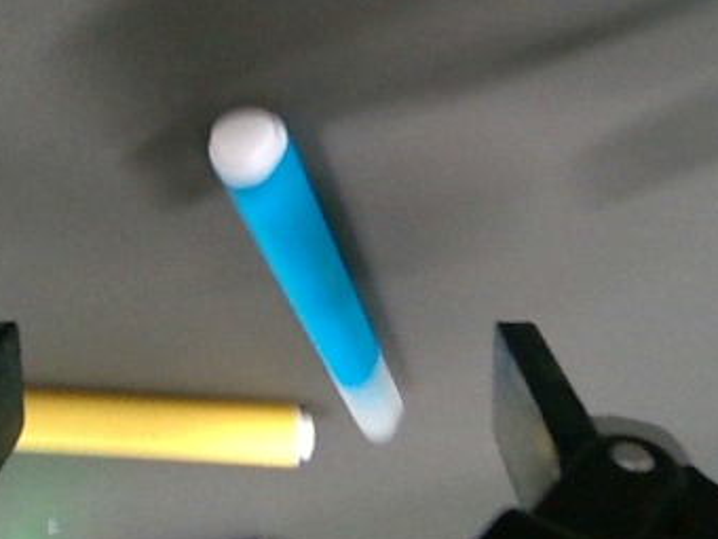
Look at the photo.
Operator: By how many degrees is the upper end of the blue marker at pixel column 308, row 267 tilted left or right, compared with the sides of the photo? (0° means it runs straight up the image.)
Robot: 26 degrees left.
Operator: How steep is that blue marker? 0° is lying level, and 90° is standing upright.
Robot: 0 degrees.
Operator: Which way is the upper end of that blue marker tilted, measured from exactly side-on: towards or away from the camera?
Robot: Towards the camera.
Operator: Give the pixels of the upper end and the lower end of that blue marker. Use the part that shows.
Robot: column 231, row 111 and column 392, row 437
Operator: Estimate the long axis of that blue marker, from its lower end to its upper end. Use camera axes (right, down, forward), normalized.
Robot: x=-0.21, y=-0.51, z=-0.84
